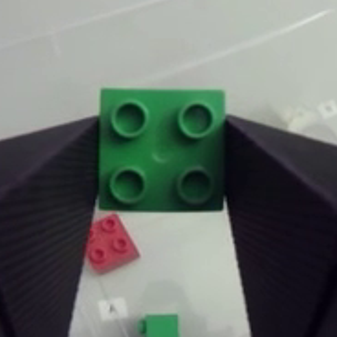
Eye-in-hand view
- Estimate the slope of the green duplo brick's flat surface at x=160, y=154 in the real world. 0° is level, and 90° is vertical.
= 33°
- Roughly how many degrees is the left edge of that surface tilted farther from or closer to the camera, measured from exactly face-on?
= 0°
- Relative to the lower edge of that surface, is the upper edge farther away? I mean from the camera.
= no
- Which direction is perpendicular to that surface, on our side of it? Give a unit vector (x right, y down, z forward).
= [0.03, 0.18, -0.98]
